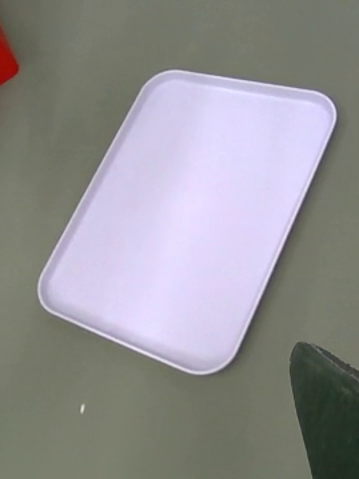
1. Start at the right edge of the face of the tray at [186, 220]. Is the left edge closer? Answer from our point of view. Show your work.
Normal (right, down, forward): x=-0.26, y=-0.44, z=-0.86
Result: Nope.
